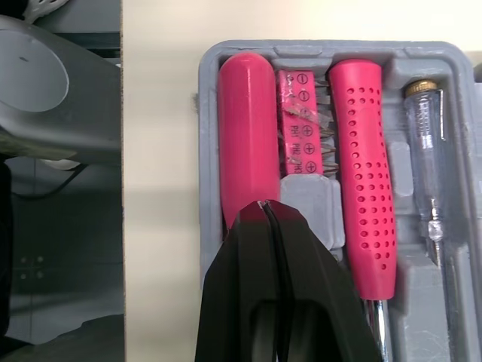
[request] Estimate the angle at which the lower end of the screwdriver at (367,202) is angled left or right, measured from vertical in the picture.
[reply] 5 degrees right.
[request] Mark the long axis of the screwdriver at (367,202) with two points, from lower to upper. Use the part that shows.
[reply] (380,360) and (355,58)
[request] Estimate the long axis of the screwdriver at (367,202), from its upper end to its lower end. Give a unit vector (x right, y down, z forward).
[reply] [0.04, 0.99, -0.11]
